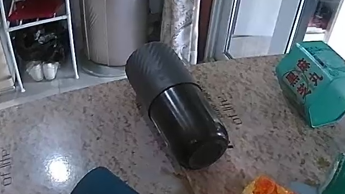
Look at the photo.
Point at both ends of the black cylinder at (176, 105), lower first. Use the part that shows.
(209, 166) and (142, 45)
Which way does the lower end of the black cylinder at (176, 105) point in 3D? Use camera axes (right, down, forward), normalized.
(0.40, 0.71, -0.58)
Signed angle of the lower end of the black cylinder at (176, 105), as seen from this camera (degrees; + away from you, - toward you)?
-36
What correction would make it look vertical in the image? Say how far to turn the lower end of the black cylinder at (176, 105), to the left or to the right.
Turn it left by 29°.
